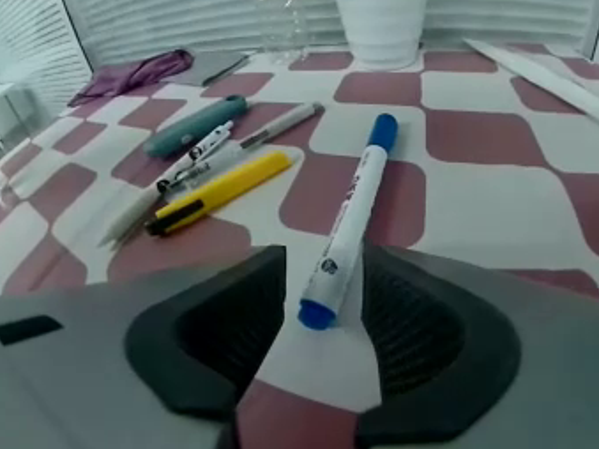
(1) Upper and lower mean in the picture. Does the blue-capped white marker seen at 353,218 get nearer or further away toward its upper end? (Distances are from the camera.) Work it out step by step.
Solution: Ends: upper 389,115; lower 310,328
Axis, lower to upper (right, down, forward): [0.42, -0.79, 0.45]
Result: further away
